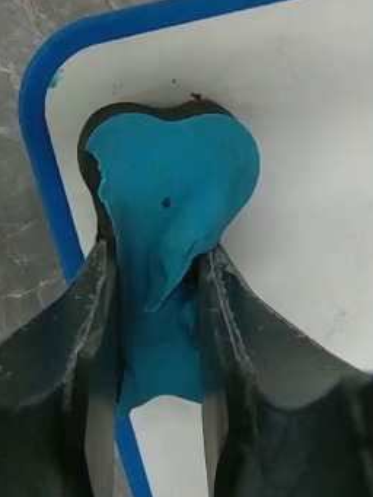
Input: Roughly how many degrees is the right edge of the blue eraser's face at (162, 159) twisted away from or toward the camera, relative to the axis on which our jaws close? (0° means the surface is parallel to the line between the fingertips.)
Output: 10° away
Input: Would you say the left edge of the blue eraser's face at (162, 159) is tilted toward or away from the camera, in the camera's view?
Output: toward
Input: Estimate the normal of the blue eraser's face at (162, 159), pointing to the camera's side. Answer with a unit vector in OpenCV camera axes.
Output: x=0.20, y=0.05, z=-0.98
